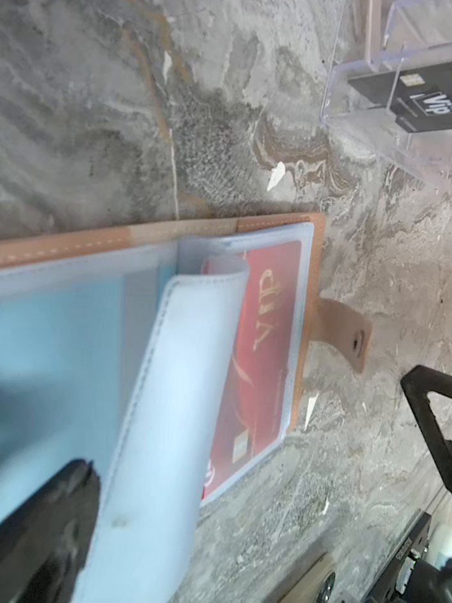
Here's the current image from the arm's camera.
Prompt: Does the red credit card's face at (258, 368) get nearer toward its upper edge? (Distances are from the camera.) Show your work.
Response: Normal (right, down, forward): [0.73, 0.31, -0.61]
Result: Yes

